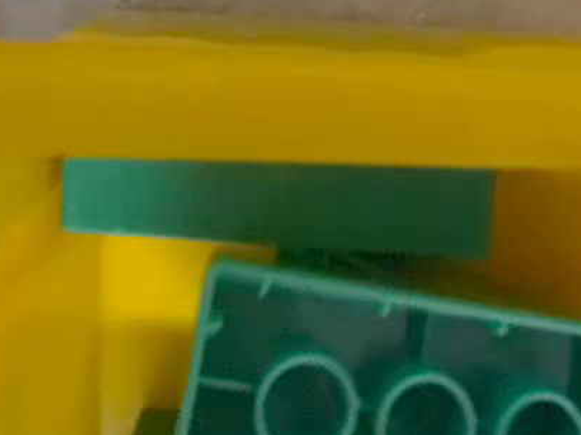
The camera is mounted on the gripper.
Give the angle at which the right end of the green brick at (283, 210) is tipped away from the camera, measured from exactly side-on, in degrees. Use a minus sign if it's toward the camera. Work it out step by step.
Ends: right (494, 216); left (60, 204)
Axis, left to right (right, down, forward): x=1.00, y=0.04, z=-0.04
Result: -3
